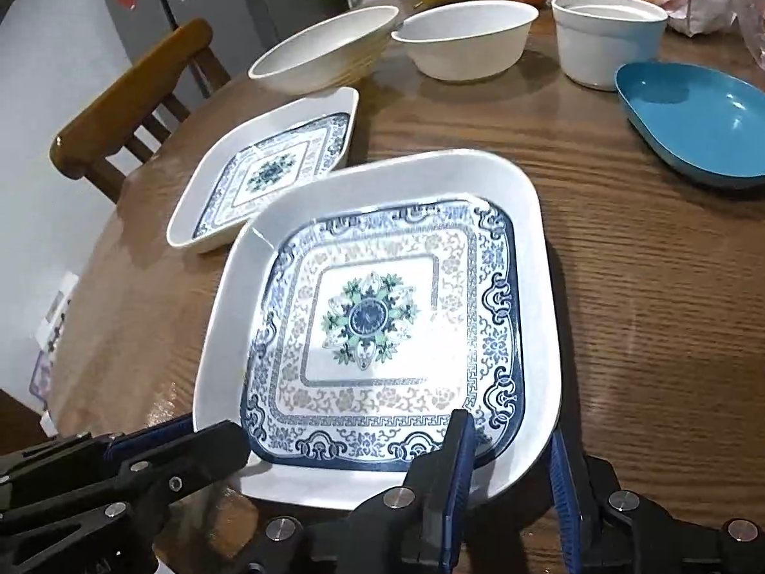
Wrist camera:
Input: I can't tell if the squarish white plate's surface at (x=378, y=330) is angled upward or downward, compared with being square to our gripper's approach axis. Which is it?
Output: up
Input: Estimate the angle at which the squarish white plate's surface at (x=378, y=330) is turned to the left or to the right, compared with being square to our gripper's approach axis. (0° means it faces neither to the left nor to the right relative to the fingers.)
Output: 7 deg left
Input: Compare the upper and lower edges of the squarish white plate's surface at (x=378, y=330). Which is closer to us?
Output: lower
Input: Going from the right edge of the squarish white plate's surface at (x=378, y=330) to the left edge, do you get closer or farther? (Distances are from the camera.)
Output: farther
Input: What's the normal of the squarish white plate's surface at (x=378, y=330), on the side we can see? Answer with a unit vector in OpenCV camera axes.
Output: x=-0.36, y=-0.52, z=-0.78
